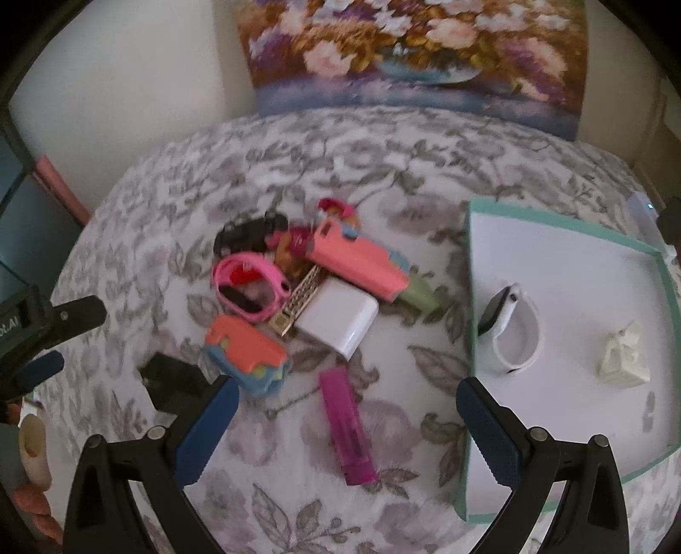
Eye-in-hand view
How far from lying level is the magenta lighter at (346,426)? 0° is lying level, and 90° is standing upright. 1 degree
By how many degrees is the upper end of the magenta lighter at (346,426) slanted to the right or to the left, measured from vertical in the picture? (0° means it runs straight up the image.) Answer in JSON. {"direction": "left", "degrees": 15}
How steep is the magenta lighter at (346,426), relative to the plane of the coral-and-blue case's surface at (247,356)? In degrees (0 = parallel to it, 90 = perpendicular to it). 5 degrees
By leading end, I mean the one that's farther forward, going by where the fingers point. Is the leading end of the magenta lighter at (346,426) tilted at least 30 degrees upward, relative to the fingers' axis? Yes
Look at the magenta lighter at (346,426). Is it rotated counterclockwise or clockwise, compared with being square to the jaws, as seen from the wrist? CCW
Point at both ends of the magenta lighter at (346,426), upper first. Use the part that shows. (330,365) and (363,485)
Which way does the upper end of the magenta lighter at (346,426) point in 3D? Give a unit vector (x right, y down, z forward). x=-0.24, y=-0.79, z=0.56
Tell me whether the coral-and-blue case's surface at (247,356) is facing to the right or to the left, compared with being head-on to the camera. Left
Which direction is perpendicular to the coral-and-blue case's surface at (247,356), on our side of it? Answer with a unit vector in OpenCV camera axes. x=-0.18, y=-0.45, z=-0.87
